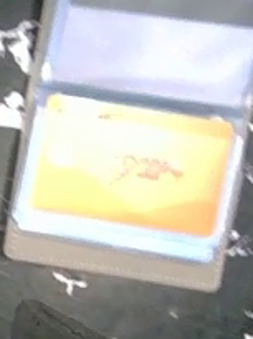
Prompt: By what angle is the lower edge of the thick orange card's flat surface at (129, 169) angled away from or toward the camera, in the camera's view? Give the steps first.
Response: Normal (right, down, forward): [0.31, -0.02, -0.95]
Result: 1° toward

